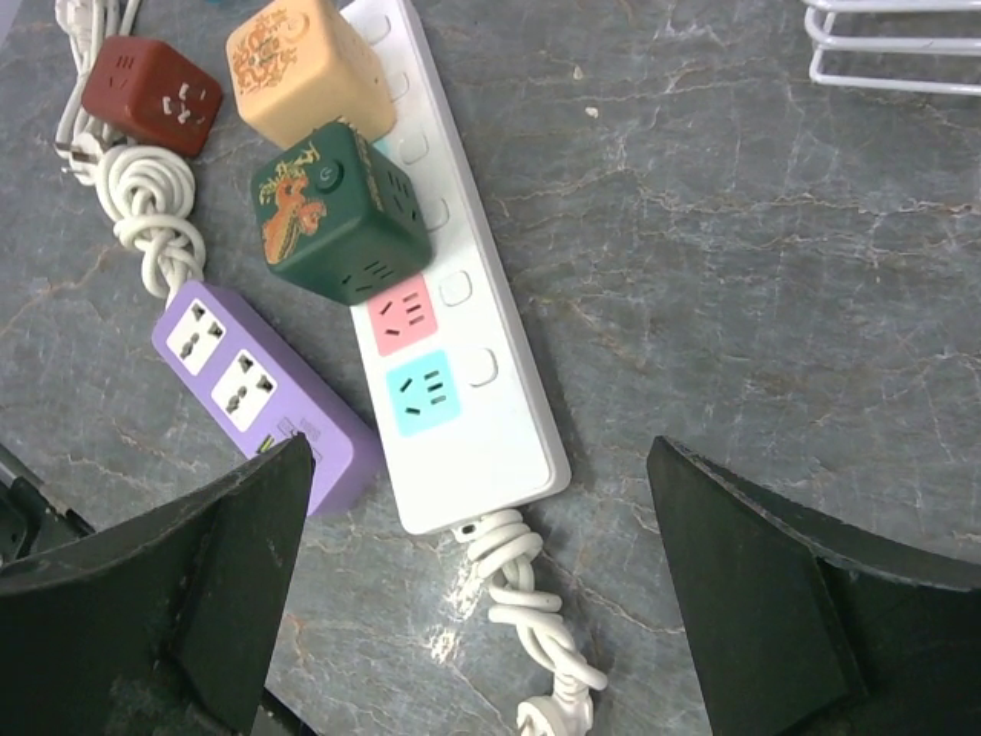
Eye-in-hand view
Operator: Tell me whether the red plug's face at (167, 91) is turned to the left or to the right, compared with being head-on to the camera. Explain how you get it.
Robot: Normal (right, down, forward): (0.83, 0.30, -0.47)
Result: to the right
